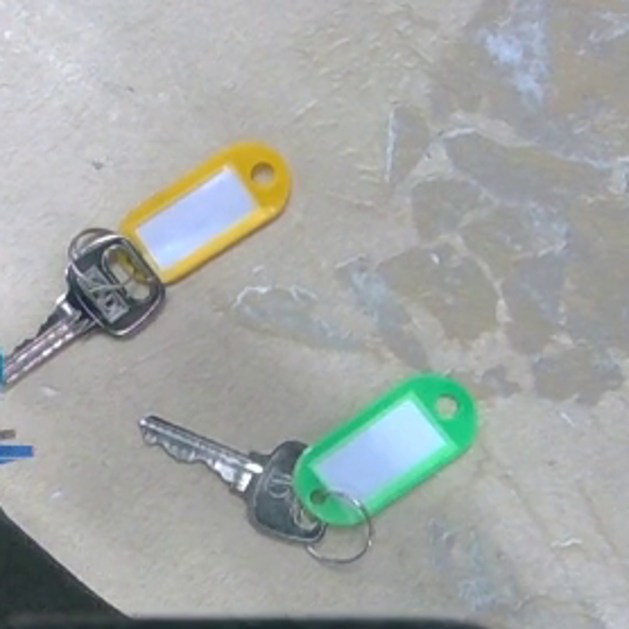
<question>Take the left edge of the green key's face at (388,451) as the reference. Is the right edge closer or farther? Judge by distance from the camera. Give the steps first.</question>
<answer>Normal (right, down, forward): [0.24, -0.16, -0.96]
Result: Farther.</answer>
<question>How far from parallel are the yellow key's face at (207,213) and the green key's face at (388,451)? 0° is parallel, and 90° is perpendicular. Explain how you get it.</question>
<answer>Normal (right, down, forward): [0.24, -0.06, -0.97]
Other normal: [0.24, -0.16, -0.96]
Result: 6°.</answer>
